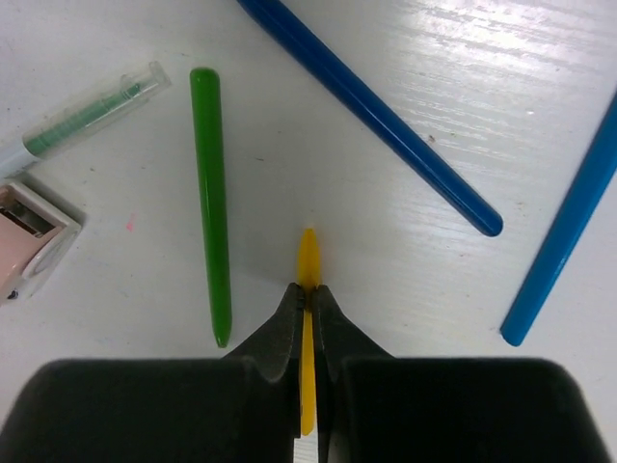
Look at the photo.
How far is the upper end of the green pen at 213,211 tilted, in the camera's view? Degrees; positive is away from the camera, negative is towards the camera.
-29

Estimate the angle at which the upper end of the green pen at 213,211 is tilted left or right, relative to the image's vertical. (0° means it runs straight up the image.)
4° left

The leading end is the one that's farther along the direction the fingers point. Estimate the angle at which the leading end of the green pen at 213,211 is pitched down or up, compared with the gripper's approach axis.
71° up

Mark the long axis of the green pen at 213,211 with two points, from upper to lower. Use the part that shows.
203,68 and 224,346

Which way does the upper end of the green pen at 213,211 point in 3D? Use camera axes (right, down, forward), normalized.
x=0.05, y=-0.88, z=-0.48

